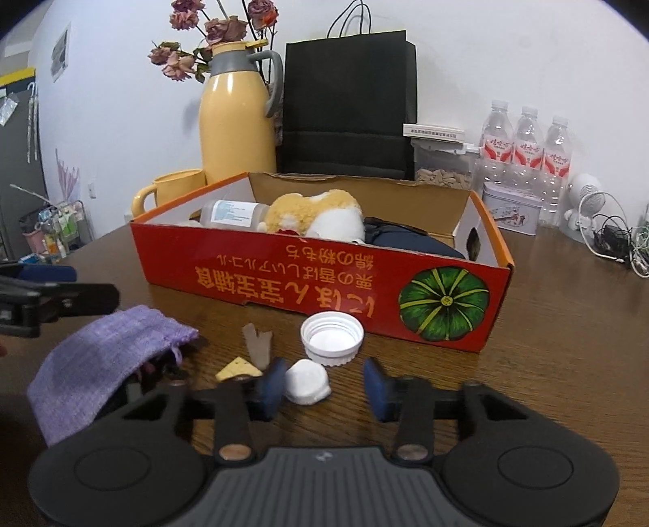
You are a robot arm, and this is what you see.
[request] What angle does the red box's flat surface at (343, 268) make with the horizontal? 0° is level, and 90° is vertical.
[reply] 87 deg
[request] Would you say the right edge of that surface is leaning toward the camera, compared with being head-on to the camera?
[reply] yes
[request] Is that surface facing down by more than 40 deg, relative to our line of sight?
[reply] no
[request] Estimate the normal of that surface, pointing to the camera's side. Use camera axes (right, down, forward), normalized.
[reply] x=-0.33, y=0.47, z=-0.82
